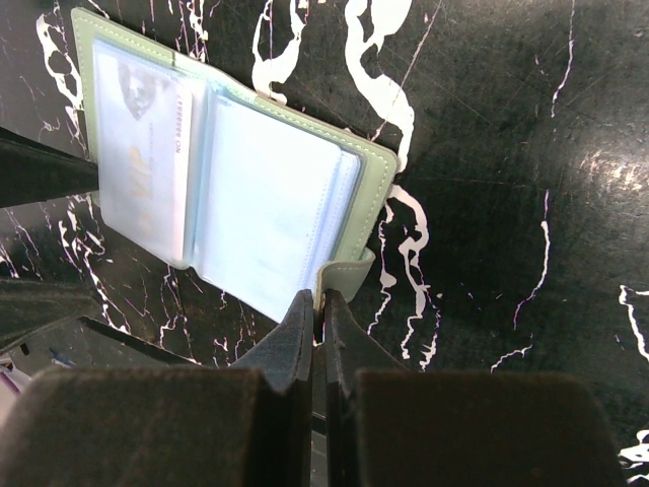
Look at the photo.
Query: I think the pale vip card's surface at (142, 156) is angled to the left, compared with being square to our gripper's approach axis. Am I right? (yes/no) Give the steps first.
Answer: Normal (right, down, forward): x=-0.47, y=0.39, z=-0.79
Fingers: x=0.00, y=-0.75, z=0.66
Result: yes
